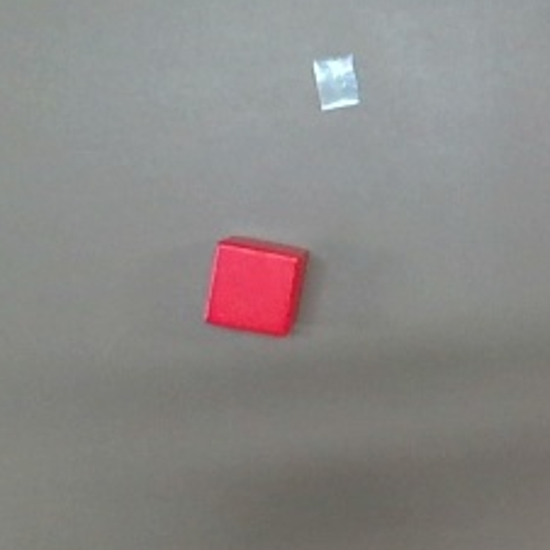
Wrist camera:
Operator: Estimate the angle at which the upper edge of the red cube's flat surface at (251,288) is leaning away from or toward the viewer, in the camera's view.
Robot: 6 degrees toward
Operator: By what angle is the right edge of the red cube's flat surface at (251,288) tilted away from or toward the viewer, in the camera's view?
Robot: 11 degrees toward
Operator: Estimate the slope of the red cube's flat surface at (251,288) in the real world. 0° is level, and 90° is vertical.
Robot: 3 degrees
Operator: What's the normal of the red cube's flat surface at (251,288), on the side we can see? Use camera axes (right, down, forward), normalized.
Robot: x=-0.16, y=0.09, z=-0.98
